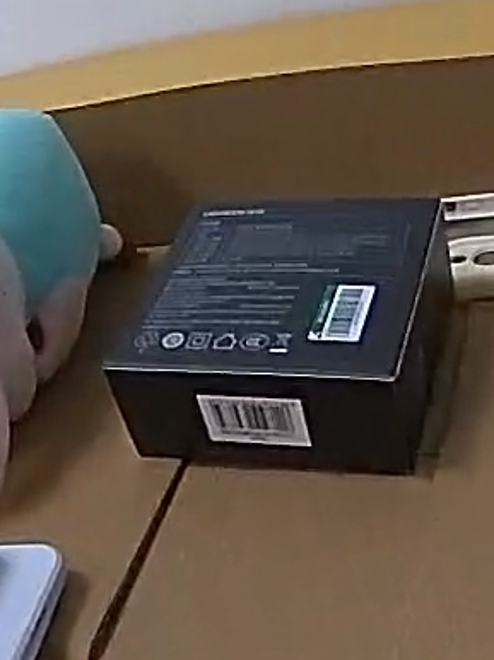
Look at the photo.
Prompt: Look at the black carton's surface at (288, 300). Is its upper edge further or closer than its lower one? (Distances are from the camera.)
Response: further

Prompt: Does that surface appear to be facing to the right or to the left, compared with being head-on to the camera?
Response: to the left

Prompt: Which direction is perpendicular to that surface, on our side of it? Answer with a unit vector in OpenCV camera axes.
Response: [-0.22, -0.76, -0.61]

